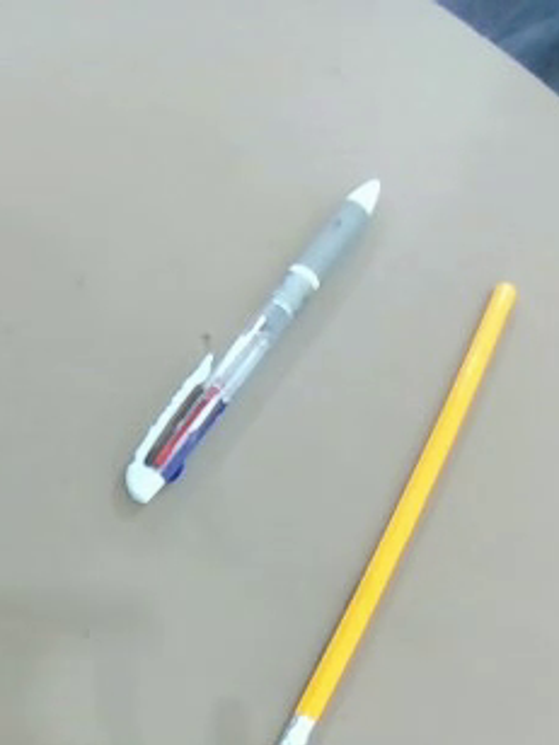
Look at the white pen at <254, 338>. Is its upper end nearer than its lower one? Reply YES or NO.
NO
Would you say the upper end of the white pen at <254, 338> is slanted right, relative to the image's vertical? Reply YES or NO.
YES
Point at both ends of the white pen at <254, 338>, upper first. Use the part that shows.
<382, 184> and <128, 493>
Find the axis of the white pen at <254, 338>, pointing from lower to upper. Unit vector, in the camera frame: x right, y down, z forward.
x=0.56, y=-0.71, z=0.42
